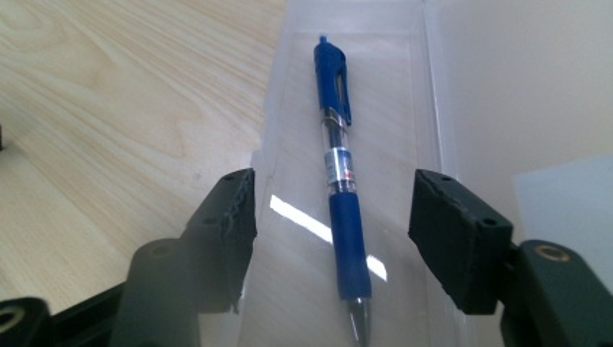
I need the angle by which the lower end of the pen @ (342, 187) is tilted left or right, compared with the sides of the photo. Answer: right by 7°
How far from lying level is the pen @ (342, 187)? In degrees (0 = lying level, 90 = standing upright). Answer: 1°
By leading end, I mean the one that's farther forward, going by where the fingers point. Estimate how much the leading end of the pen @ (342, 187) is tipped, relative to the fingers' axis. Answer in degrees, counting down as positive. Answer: -46
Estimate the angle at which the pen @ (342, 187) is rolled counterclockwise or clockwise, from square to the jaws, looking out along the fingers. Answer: counterclockwise by 4°
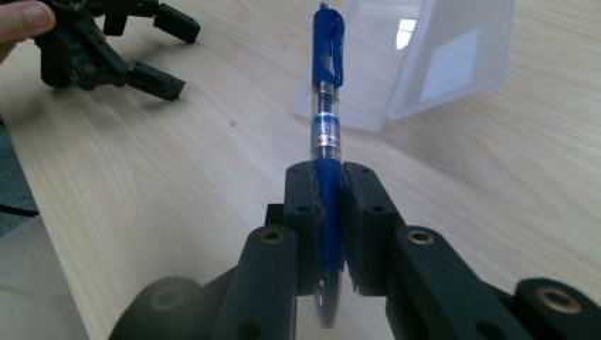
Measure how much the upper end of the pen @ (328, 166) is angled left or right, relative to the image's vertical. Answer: left by 1°
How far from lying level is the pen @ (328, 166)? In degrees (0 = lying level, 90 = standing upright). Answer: 9°
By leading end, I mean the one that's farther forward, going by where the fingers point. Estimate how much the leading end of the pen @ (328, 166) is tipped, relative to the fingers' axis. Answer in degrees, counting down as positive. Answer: -50
